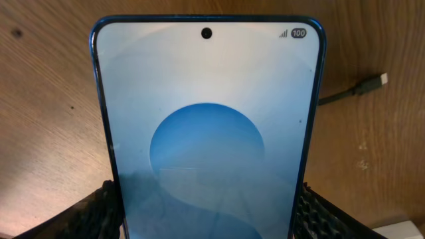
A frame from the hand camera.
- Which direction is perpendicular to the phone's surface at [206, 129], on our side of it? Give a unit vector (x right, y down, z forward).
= (-0.03, 0.32, -0.95)
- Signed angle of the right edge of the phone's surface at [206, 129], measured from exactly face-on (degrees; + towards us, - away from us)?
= 4
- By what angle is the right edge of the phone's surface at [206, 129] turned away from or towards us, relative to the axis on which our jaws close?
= 2° towards us.
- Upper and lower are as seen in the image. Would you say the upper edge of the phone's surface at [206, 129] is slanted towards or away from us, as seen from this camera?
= Towards us.
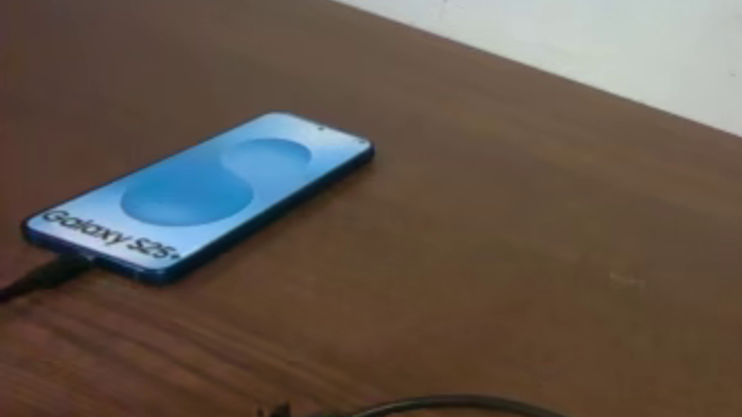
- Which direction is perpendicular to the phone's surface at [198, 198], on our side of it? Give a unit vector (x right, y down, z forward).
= (0.01, -0.84, -0.54)
